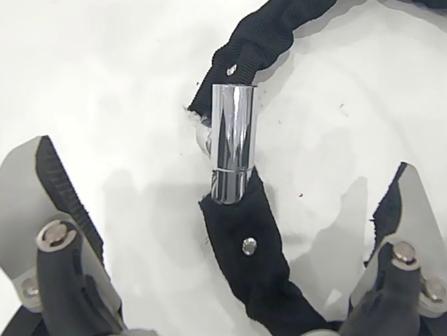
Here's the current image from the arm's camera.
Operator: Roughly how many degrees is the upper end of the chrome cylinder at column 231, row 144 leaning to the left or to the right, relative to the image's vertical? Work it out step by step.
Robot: Ends: upper column 235, row 84; lower column 227, row 204
Result: To the right by 4°.
